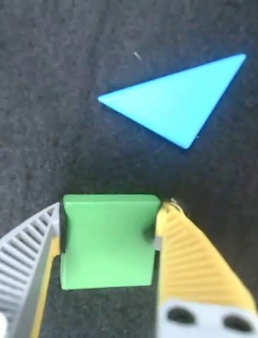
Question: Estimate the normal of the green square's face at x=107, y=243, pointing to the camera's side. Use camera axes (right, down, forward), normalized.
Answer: (0.20, 0.31, -0.93)

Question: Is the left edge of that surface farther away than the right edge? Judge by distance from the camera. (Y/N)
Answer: N

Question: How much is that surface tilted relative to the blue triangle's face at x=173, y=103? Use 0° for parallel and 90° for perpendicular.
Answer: 6 degrees

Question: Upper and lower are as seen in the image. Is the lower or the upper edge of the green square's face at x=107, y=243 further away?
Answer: lower

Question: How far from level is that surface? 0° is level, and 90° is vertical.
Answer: 5 degrees

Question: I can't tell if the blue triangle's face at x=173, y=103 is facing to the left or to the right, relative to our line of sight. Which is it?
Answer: right

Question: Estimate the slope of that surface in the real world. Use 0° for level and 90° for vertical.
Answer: 1 degree

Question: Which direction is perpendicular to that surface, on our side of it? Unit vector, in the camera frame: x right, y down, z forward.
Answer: (0.11, 0.28, -0.95)

